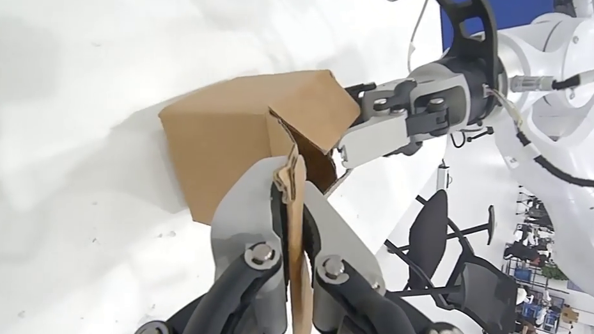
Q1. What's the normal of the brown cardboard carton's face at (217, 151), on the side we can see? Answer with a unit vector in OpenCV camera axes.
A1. [-0.54, 0.36, -0.76]

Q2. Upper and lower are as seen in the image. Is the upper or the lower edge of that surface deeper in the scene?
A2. Lower

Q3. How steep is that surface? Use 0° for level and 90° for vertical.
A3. 82 degrees

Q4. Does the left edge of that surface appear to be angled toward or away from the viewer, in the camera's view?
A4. Away

